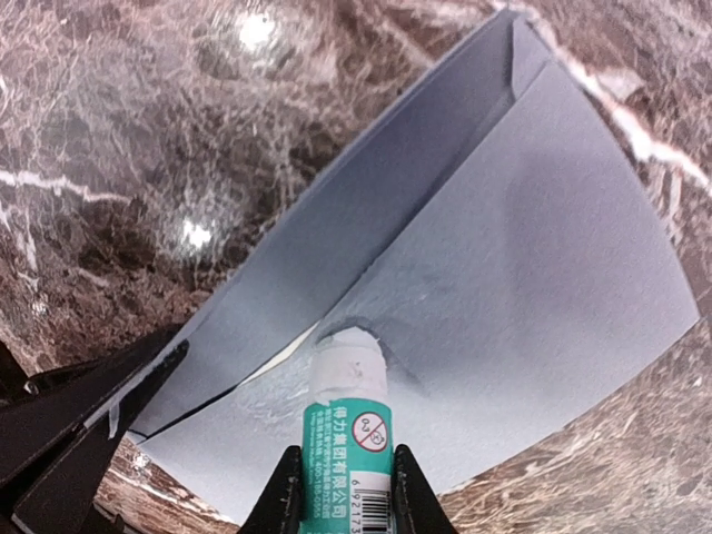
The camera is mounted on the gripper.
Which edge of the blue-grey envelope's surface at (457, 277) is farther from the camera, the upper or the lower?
Lower
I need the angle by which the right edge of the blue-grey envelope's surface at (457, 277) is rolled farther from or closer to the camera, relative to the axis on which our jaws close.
Closer by 9°
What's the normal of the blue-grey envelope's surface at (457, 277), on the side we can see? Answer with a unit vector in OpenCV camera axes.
[-0.14, 0.36, -0.92]
